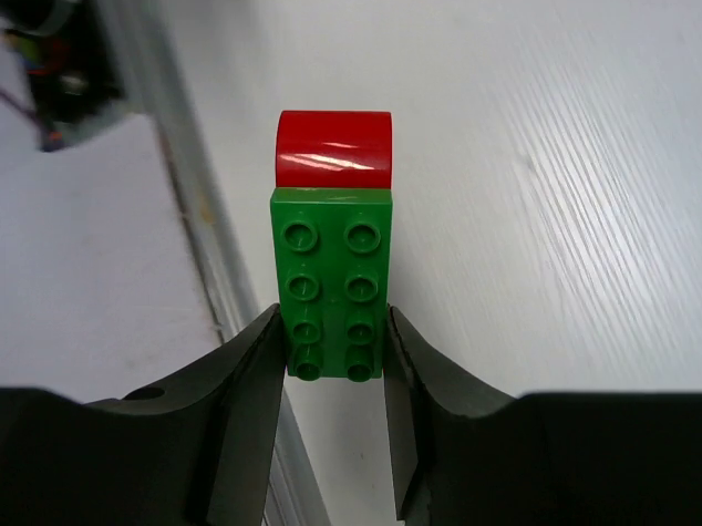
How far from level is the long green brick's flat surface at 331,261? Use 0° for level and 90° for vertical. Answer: 34°.
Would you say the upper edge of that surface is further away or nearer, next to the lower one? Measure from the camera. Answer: Nearer.
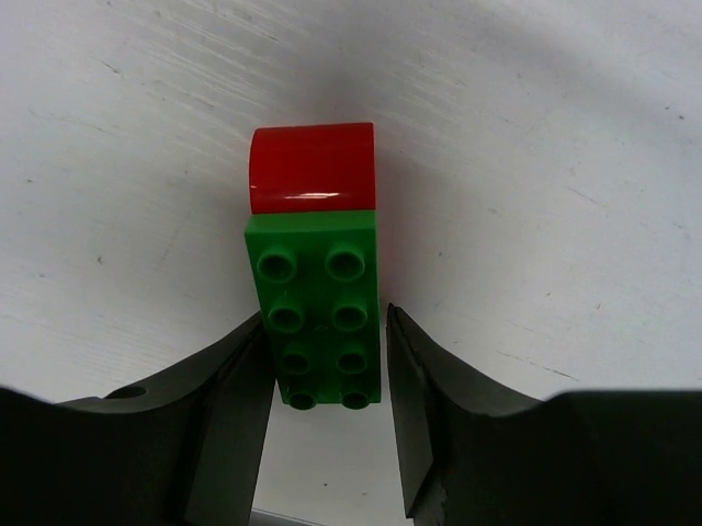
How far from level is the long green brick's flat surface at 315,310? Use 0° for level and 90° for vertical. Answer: 3°.
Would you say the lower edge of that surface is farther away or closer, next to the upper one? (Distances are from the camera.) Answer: Farther away.
